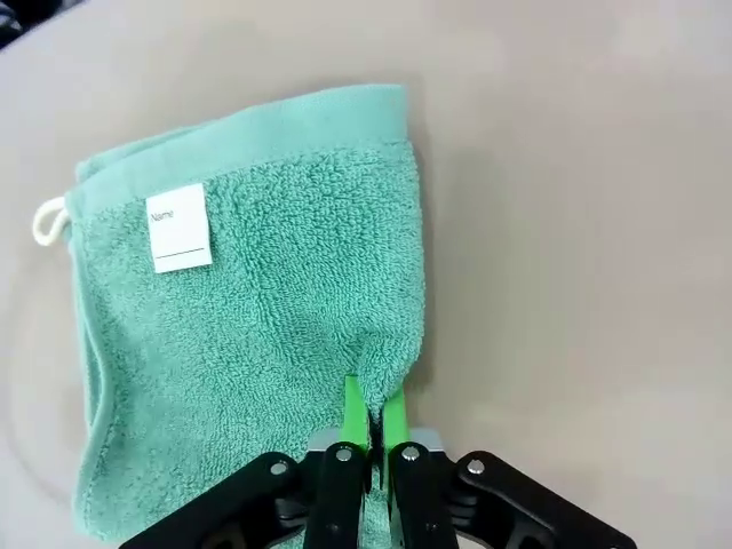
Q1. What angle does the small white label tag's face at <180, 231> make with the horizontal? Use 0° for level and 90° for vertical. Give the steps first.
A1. Normal (right, down, forward): x=-0.17, y=0.09, z=-0.98
Up: x=-0.20, y=0.15, z=-0.97
Result: 4 degrees.

